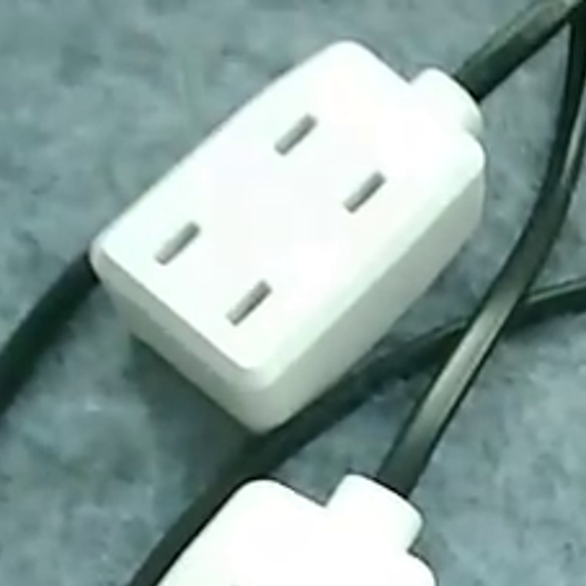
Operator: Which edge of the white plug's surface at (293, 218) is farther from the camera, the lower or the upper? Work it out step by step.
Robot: Normal (right, down, forward): (-0.09, -0.48, -0.87)
Result: upper
